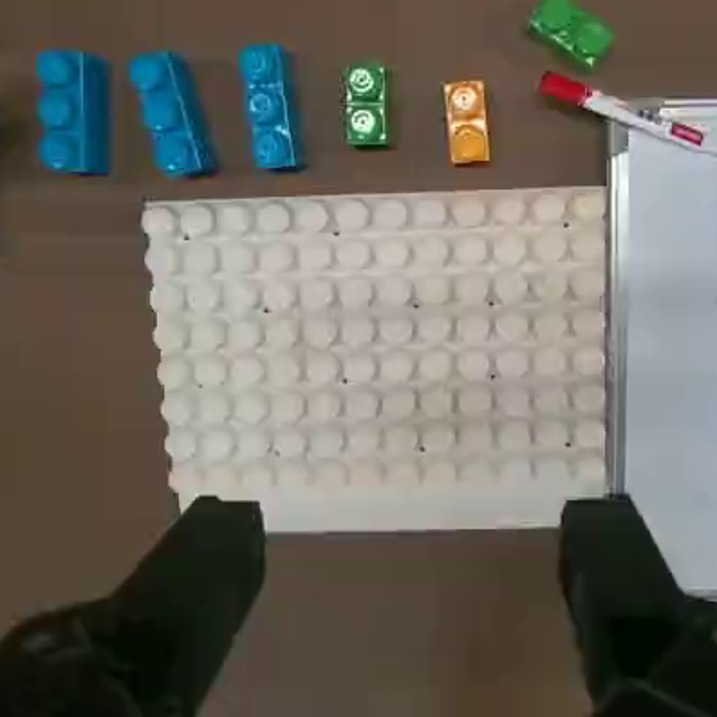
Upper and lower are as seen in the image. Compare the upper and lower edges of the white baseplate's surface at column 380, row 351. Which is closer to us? Upper.
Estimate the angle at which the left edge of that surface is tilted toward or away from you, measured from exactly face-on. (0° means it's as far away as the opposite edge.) Away by 8 deg.
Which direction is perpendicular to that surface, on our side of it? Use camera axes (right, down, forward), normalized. (-0.17, 0.24, -0.95)
